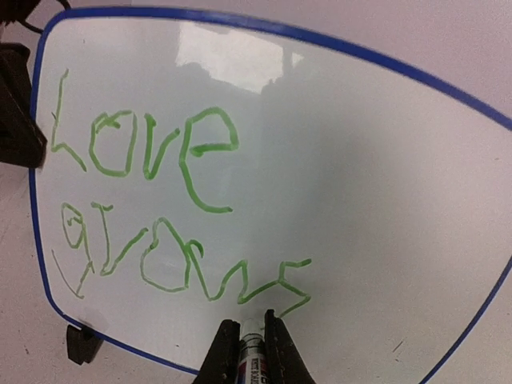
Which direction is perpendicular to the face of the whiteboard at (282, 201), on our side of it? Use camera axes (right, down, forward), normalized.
[-0.05, 0.28, -0.96]
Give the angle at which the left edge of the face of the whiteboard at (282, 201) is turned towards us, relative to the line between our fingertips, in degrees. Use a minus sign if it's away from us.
-4
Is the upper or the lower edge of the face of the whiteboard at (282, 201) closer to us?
Upper.
